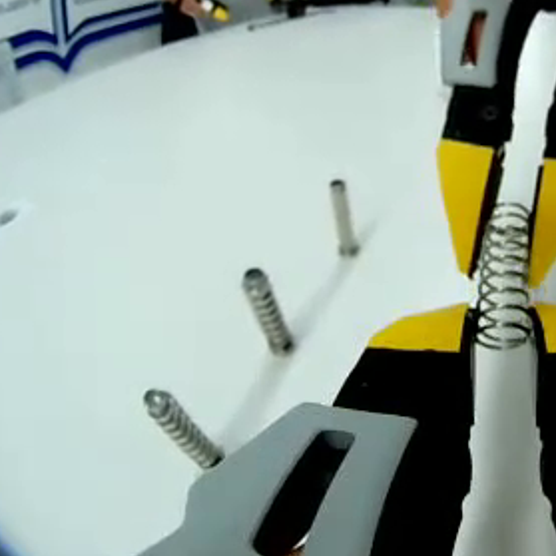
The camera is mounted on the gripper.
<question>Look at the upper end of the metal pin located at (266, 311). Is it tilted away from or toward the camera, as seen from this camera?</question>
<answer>Toward the camera.</answer>
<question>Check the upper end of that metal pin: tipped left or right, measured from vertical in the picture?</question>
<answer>Left.</answer>
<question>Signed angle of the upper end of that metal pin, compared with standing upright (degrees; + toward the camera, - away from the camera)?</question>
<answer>0</answer>
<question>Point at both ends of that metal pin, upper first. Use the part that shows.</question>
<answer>(249, 269) and (286, 352)</answer>
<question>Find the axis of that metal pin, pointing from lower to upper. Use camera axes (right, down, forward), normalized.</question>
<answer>x=-0.24, y=-0.72, z=-0.65</answer>
